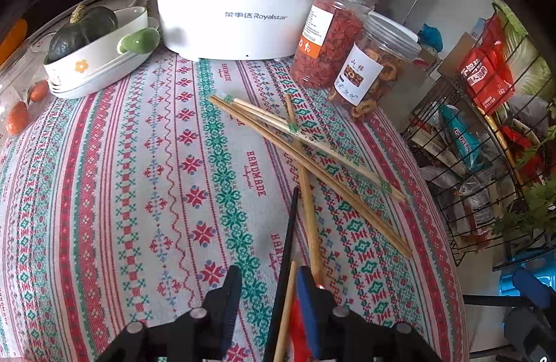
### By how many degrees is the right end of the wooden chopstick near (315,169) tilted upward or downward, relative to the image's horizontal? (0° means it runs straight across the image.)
38 deg downward

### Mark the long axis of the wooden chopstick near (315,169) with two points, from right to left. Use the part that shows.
(411,255) and (208,97)

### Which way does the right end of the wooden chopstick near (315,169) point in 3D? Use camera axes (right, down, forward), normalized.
[0.79, 0.61, -0.11]

